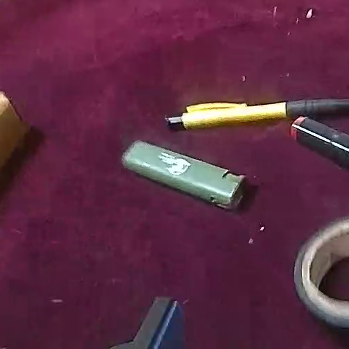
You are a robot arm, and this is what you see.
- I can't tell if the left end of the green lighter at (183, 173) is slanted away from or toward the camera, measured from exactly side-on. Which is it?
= away
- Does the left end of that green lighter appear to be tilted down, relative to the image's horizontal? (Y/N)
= N
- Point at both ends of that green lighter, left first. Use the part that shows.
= (124, 150) and (243, 196)
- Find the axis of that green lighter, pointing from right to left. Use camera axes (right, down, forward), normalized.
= (-0.76, -0.30, 0.58)
